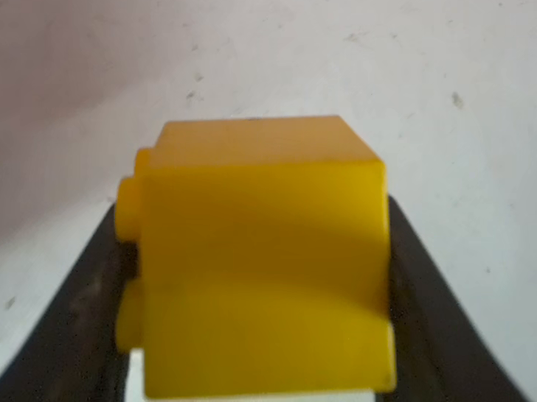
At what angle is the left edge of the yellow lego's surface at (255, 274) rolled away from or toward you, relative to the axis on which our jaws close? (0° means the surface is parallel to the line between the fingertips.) 2° toward me
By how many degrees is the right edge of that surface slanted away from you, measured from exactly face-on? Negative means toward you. 5
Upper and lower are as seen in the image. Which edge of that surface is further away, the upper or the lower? the lower edge
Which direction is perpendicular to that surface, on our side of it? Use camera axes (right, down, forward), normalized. [0.11, 0.31, -0.94]
